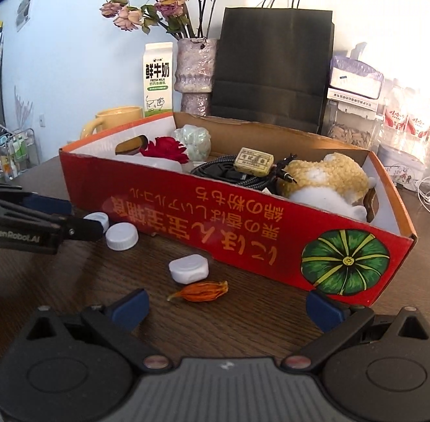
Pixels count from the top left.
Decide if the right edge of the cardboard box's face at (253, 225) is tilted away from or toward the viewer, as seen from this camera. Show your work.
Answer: Normal (right, down, forward): (-0.43, 0.50, -0.75)
Result: Toward the viewer
